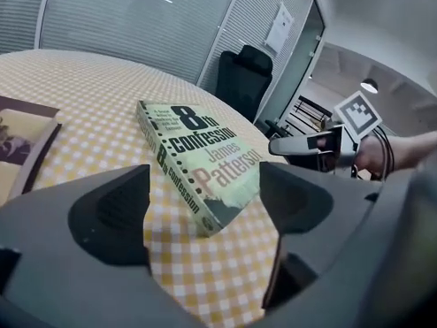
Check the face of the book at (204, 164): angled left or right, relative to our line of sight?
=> right
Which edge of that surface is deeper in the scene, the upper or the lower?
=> the upper edge
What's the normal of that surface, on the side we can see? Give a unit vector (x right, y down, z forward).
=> x=0.43, y=-0.63, z=-0.65
